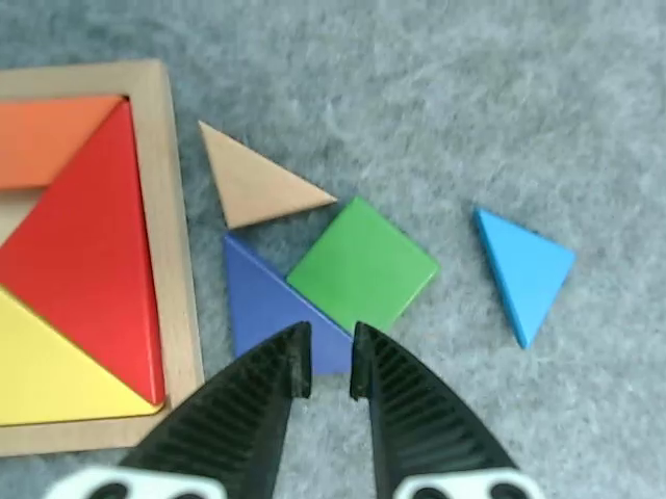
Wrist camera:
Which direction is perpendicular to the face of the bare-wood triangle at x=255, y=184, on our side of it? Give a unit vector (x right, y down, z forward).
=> x=0.01, y=0.05, z=-1.00
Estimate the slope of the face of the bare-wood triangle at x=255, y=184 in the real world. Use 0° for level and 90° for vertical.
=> 3°
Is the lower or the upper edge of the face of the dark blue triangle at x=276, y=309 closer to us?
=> The upper edge
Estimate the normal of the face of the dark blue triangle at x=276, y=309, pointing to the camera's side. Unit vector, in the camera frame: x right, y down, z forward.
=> x=-0.02, y=0.08, z=-1.00
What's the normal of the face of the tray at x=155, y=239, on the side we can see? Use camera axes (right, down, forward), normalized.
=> x=0.00, y=0.11, z=-0.99
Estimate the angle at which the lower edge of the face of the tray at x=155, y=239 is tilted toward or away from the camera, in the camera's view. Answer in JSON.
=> {"direction": "away", "degrees": 5}
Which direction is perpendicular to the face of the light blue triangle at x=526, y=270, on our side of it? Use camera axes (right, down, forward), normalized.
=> x=-0.01, y=0.08, z=-1.00
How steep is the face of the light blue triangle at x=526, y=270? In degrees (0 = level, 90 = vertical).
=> 2°
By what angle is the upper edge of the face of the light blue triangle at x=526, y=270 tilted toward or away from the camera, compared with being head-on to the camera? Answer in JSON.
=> {"direction": "toward", "degrees": 8}
